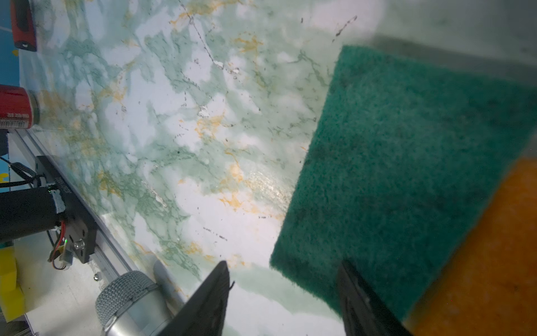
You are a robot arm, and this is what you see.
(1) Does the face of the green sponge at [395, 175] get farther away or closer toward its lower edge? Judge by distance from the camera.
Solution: farther away
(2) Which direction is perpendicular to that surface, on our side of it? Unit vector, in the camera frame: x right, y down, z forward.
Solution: (-0.51, 0.14, -0.85)
